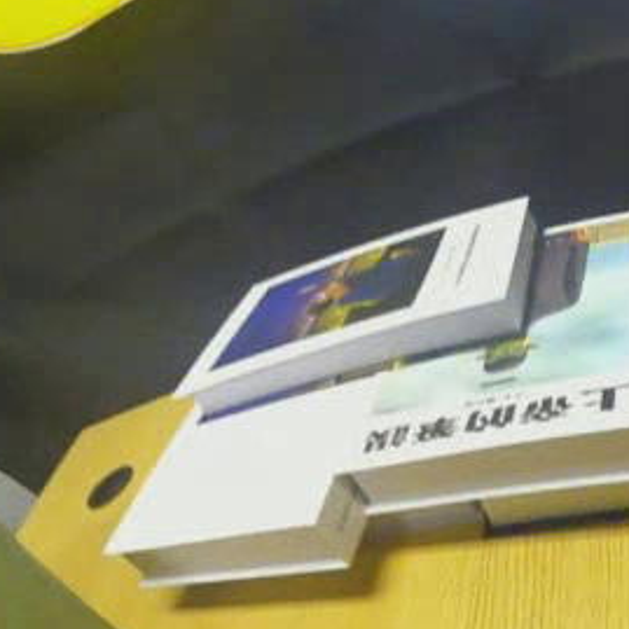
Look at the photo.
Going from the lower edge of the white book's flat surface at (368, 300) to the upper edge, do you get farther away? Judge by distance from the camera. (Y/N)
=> Y
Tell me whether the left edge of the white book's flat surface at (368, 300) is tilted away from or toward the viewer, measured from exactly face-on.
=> Away from the viewer
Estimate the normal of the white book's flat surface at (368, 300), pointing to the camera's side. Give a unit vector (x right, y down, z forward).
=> x=-0.52, y=-0.78, z=-0.35
